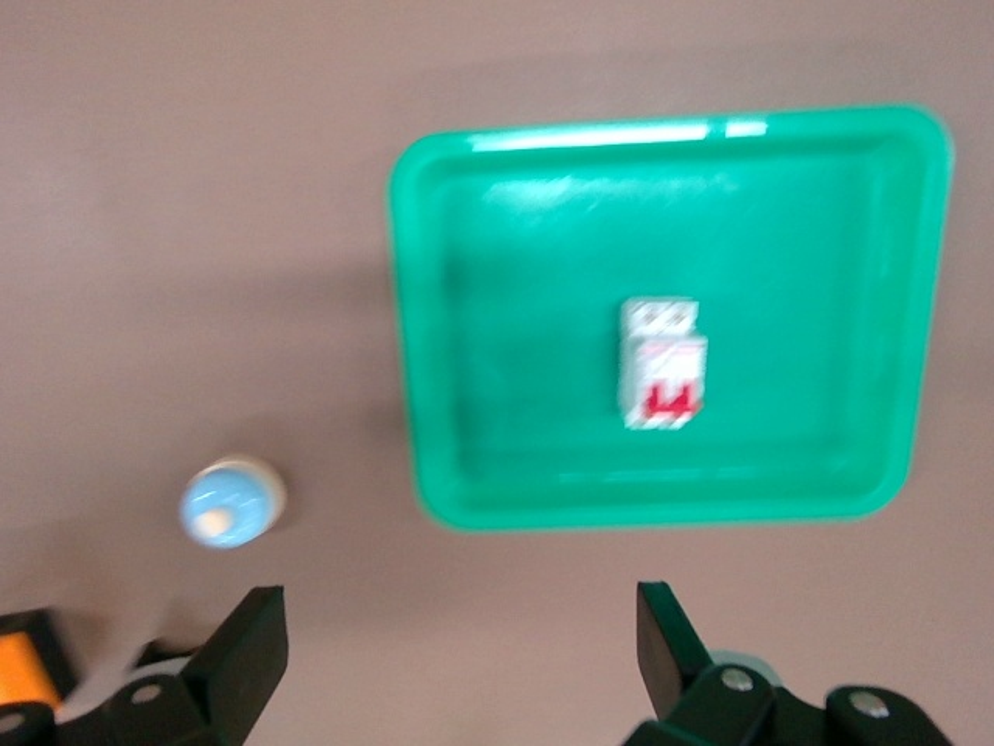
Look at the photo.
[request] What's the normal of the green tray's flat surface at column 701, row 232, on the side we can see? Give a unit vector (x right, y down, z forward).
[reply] [-0.04, 0.28, -0.96]
